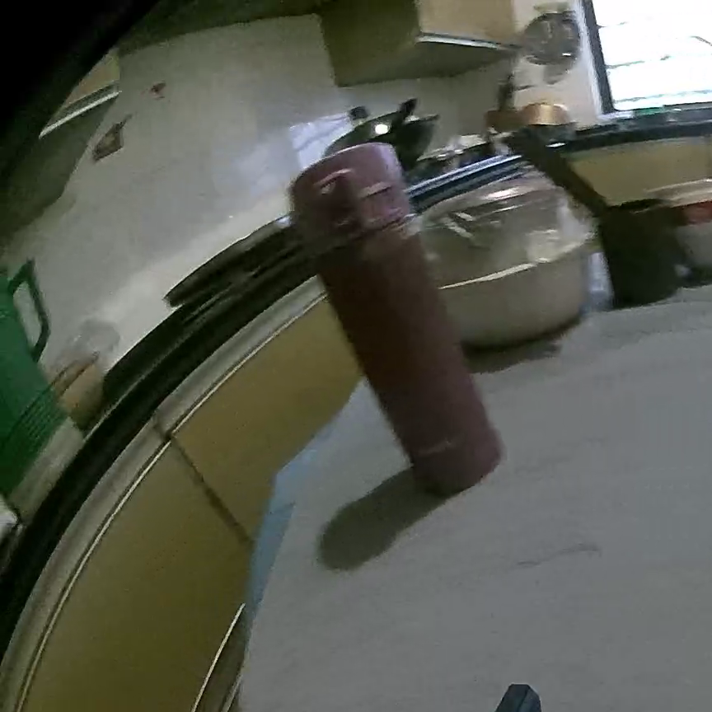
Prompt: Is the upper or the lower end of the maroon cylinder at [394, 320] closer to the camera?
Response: Upper

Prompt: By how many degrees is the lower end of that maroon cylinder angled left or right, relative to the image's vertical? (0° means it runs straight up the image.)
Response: Right by 23 deg

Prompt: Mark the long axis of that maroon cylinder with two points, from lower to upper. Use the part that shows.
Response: [471, 485] and [332, 154]

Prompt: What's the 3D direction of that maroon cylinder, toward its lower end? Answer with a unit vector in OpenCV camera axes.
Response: (0.46, 0.84, 0.30)

